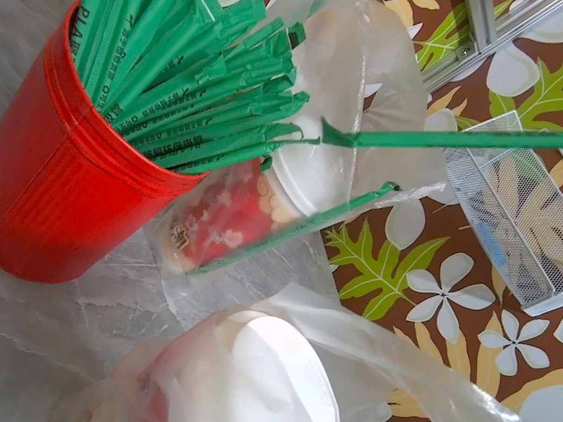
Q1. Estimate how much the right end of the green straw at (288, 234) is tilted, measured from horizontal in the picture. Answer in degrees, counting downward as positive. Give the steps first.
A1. Ends: right (397, 187); left (190, 276)
Result: -23

